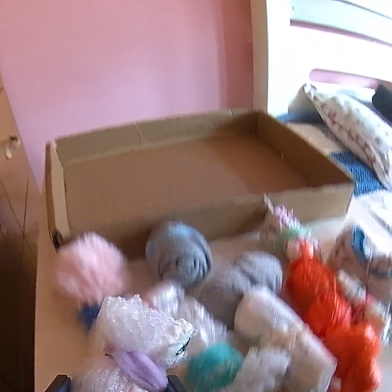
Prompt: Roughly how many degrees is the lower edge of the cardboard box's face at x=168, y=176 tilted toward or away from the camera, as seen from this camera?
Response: toward by 58°

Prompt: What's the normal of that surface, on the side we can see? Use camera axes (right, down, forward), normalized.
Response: x=-0.01, y=-0.82, z=-0.57

